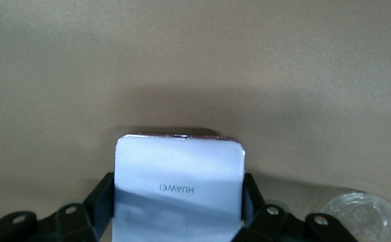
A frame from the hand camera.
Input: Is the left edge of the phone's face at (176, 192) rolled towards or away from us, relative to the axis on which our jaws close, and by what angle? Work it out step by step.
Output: Normal (right, down, forward): x=-0.03, y=0.10, z=-0.99
Line between the fingertips: x=1.00, y=-0.01, z=0.00
Result: away from us by 2°
